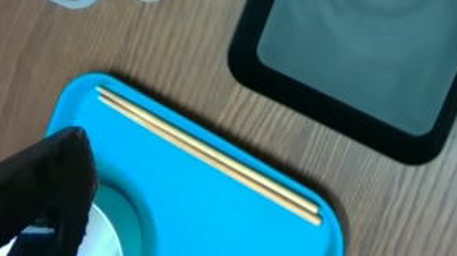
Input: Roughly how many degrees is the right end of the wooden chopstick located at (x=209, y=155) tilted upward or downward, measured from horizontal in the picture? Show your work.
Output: Ends: right (x=322, y=218); left (x=95, y=90)
Result: Downward by 29°.
